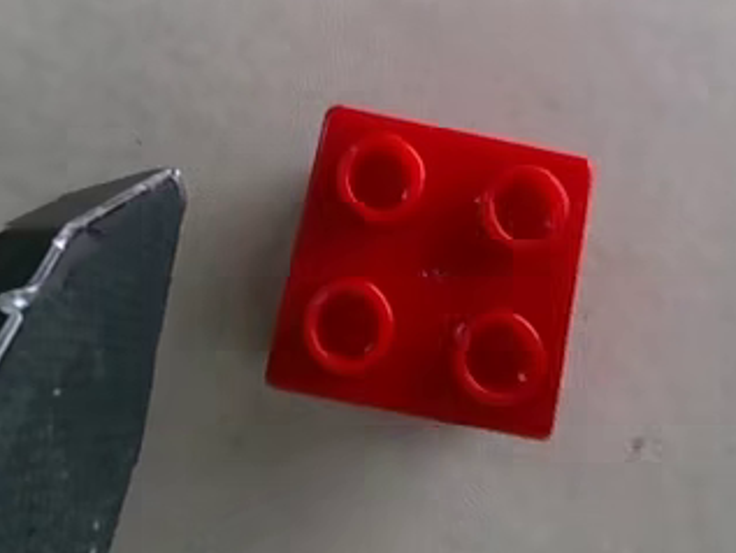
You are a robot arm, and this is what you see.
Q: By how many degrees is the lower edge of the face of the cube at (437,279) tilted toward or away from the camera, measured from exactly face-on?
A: 0°
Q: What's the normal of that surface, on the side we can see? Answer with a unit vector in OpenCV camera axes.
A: [0.01, 0.00, -1.00]
